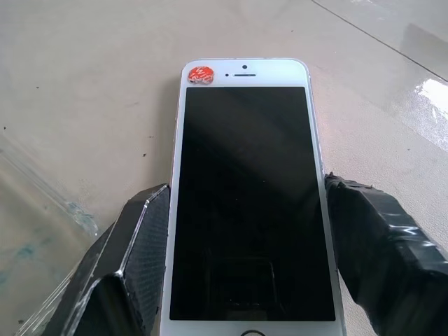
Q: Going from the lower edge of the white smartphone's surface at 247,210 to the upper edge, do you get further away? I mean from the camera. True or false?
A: True.
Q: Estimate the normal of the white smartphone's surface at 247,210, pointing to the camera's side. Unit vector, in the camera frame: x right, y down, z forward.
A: (-0.01, -0.46, -0.89)
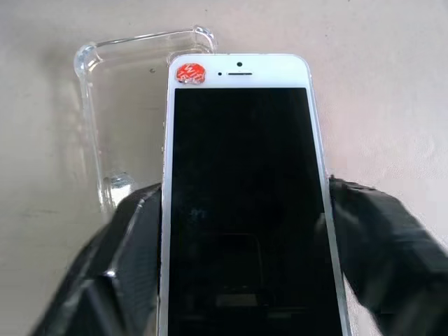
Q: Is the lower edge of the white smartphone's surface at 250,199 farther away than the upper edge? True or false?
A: False.
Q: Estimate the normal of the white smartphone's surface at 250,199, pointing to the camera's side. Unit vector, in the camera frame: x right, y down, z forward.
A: (0.04, -0.37, -0.93)
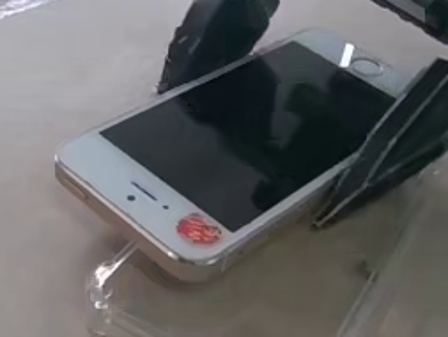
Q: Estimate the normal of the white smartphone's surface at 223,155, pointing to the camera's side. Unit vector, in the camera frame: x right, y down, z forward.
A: (0.13, -0.77, -0.62)
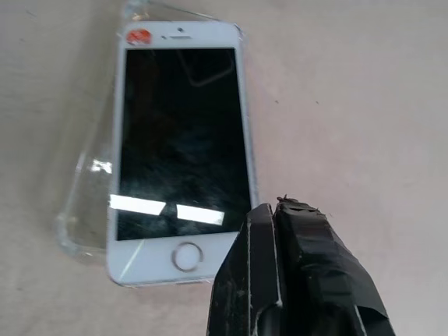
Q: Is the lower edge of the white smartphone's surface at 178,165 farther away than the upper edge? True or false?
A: False.
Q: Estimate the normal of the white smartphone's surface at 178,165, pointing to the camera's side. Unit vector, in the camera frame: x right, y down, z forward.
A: (0.12, -0.35, -0.93)
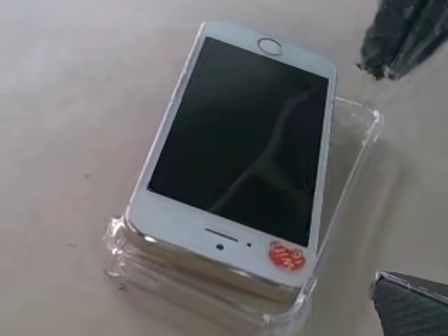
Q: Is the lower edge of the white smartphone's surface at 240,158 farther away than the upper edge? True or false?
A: False.
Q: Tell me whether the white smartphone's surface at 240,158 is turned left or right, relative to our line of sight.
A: Right.
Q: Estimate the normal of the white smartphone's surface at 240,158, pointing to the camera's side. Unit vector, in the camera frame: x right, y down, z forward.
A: (0.24, -0.66, -0.71)
